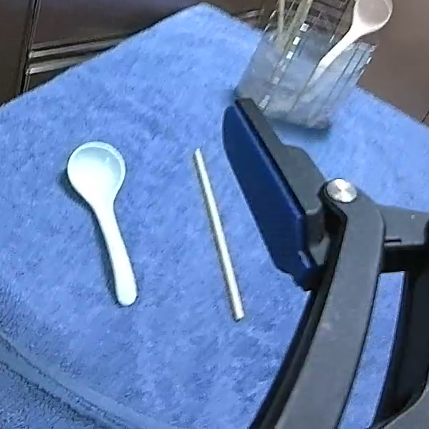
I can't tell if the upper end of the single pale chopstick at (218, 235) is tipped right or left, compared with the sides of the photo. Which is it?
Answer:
Left.
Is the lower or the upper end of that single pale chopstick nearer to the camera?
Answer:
The lower end.
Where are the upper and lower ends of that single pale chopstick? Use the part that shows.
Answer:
(195, 149) and (240, 319)
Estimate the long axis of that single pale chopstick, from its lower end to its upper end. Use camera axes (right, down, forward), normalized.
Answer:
[-0.24, -0.83, 0.50]
